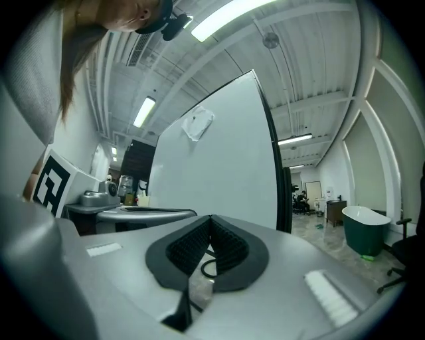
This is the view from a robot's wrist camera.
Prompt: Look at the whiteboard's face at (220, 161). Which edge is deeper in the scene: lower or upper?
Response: Upper.

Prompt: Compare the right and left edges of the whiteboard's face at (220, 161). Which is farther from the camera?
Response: Left.

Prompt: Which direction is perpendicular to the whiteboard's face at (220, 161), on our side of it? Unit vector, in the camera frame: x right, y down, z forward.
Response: [-0.66, -0.21, -0.72]

